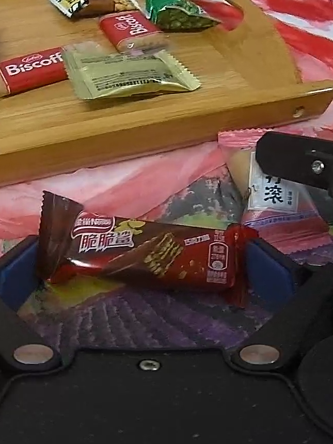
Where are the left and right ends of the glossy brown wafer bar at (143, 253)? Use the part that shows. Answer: (38, 235) and (249, 265)
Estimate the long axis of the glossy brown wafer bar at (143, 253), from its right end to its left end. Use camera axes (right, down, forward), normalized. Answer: x=-0.99, y=-0.13, z=-0.02
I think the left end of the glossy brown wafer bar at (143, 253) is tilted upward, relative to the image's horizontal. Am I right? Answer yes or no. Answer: Yes
